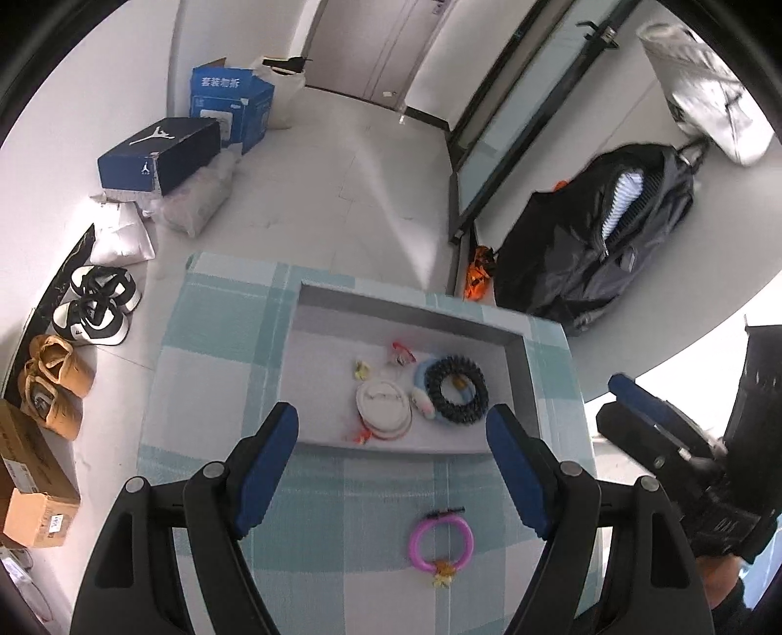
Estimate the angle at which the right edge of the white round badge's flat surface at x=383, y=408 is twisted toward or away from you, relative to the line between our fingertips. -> 23 degrees away
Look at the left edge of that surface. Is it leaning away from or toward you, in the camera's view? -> Toward
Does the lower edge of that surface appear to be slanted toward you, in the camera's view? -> Yes
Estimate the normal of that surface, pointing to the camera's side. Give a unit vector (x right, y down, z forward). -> (0.40, -0.47, -0.78)
